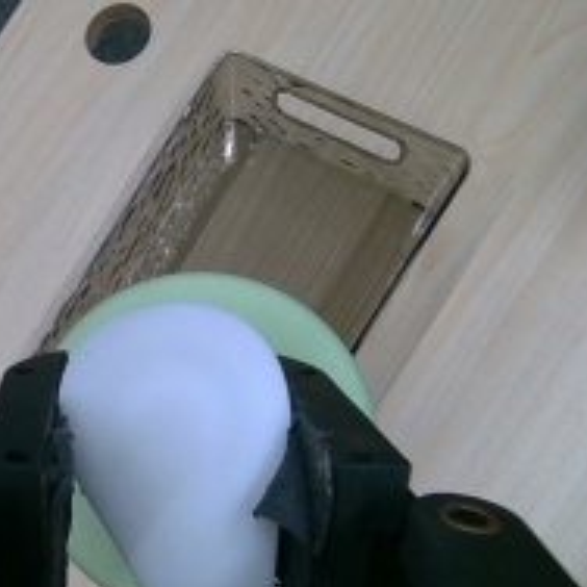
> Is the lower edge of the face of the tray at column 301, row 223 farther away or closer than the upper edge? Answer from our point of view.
Closer.
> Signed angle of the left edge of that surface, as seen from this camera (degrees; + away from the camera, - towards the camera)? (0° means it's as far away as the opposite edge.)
-5
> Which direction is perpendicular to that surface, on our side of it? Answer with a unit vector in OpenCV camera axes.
(0.07, -0.24, -0.97)
